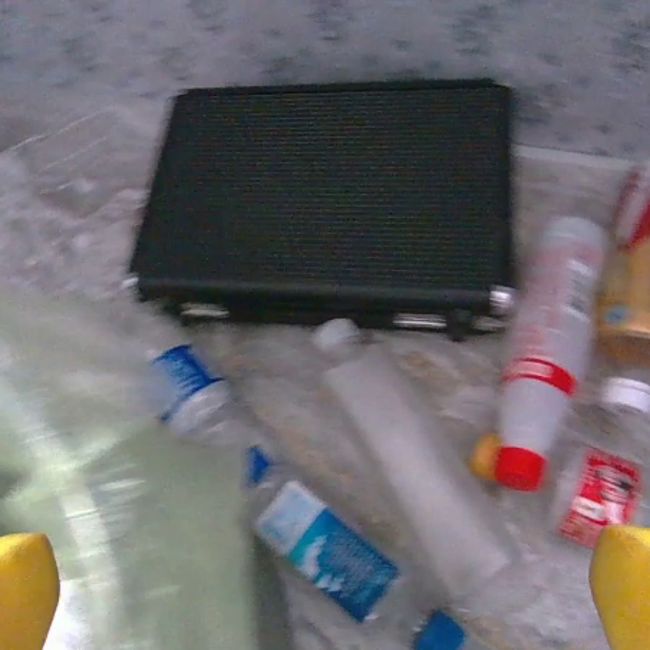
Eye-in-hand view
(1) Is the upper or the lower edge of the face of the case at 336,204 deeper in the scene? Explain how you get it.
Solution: Normal (right, down, forward): [-0.15, -0.37, -0.92]
Result: upper
